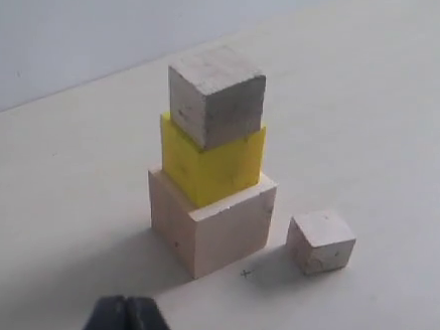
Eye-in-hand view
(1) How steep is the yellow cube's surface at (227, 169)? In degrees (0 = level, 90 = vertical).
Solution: 90°
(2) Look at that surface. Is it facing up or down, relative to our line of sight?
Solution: down
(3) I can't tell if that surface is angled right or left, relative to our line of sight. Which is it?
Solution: right
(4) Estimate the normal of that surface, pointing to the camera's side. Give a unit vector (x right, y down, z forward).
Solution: (0.55, 0.56, -0.62)
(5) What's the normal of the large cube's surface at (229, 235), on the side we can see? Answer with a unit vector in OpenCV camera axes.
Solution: (0.57, 0.55, -0.61)
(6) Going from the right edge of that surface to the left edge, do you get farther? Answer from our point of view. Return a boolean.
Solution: false
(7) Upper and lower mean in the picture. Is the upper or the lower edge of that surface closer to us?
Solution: upper
